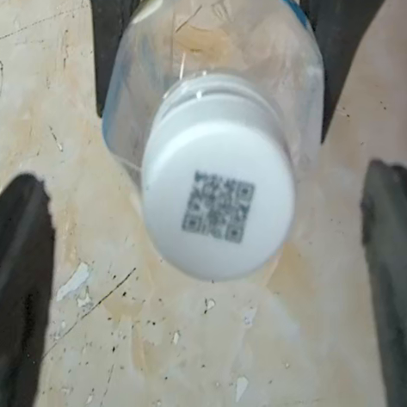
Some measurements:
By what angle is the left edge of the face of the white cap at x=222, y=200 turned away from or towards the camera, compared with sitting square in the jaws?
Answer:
0 degrees
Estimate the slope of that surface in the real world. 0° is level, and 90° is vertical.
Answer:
32 degrees
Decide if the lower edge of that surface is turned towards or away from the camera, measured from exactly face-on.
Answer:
away
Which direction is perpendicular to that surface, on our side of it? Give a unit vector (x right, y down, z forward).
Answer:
[-0.01, 0.47, -0.88]
